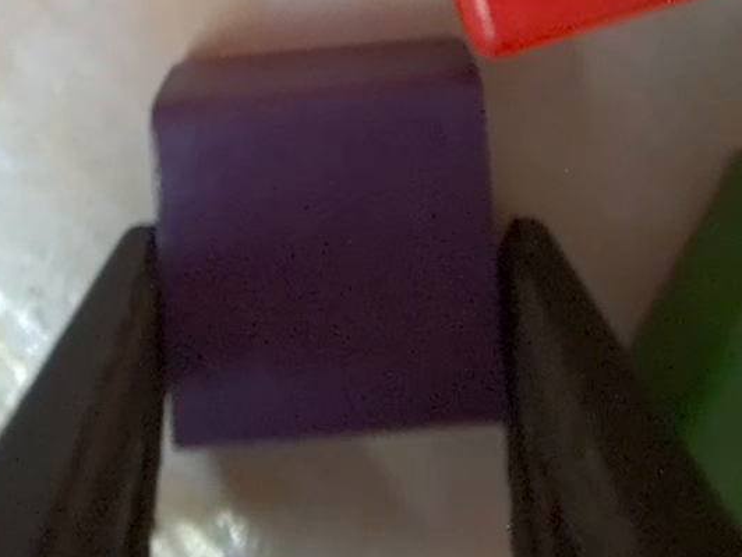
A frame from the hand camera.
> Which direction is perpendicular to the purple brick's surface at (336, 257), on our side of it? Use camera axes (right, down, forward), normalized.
[0.07, 0.45, -0.89]
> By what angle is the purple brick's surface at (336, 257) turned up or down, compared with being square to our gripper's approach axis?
28 degrees up
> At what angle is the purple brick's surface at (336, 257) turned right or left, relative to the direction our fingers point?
2 degrees right
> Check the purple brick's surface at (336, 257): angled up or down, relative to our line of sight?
down
